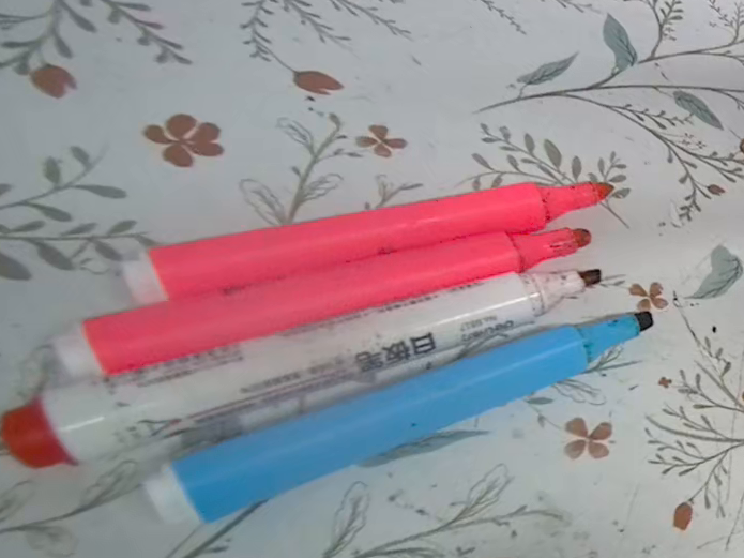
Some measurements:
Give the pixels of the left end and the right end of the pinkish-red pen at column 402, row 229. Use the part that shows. column 125, row 282 and column 612, row 190
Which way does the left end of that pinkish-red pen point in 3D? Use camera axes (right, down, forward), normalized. x=-0.95, y=0.28, z=-0.13
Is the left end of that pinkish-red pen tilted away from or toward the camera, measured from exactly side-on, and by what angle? 10 degrees toward the camera.
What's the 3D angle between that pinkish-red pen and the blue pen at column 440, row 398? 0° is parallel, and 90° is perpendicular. 3 degrees.
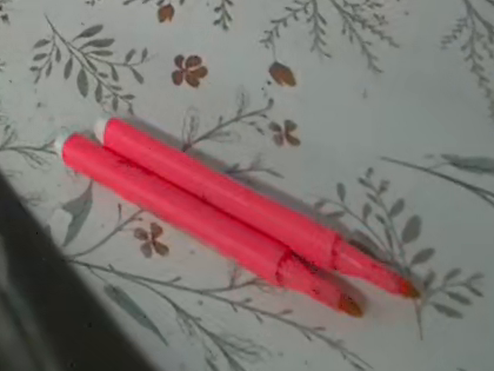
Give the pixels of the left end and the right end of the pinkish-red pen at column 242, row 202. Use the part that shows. column 101, row 126 and column 417, row 297
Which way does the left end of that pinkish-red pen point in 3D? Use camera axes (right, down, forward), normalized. x=-0.89, y=-0.36, z=0.29
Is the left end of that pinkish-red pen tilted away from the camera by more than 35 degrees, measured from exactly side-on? No.
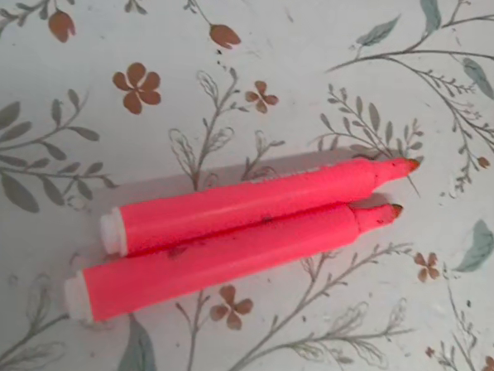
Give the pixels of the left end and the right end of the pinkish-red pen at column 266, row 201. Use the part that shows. column 101, row 240 and column 418, row 165
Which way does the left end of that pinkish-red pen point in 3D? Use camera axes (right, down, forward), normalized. x=-0.93, y=0.19, z=-0.32
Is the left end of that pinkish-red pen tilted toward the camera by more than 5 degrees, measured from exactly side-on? Yes.
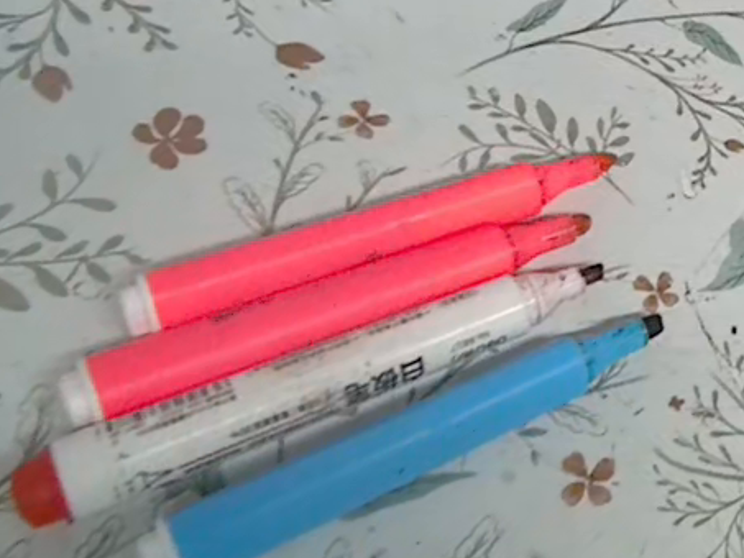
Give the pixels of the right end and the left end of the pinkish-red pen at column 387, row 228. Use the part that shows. column 612, row 161 and column 123, row 307
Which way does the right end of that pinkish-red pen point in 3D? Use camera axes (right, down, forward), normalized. x=0.94, y=-0.29, z=0.20
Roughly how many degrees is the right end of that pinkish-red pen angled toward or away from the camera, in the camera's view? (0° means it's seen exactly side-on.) 13 degrees away from the camera.
